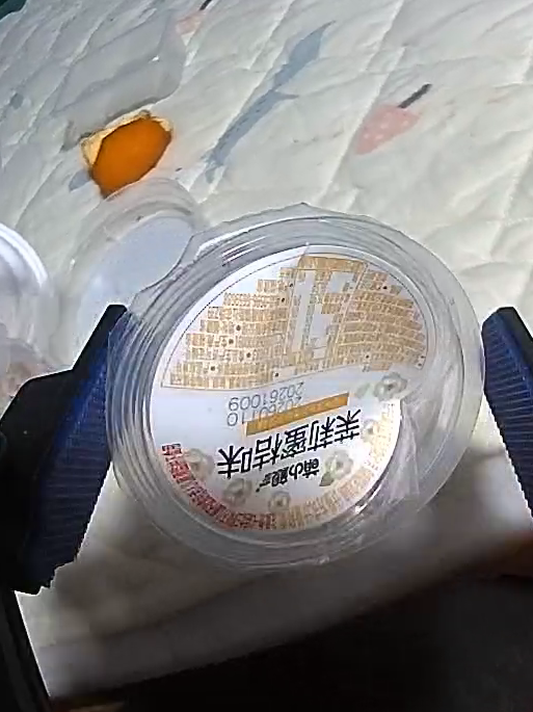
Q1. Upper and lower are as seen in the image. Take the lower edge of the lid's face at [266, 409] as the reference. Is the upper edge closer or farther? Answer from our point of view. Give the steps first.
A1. Normal (right, down, forward): x=0.38, y=0.34, z=-0.86
Result: closer

